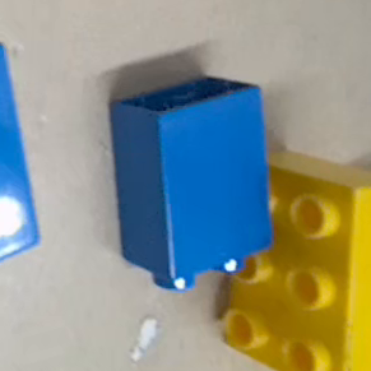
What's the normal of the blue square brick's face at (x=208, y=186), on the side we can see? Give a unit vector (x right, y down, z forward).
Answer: [0.69, 0.21, -0.70]
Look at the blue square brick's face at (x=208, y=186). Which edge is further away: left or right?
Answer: right
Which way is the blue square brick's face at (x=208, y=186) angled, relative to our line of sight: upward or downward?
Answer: down
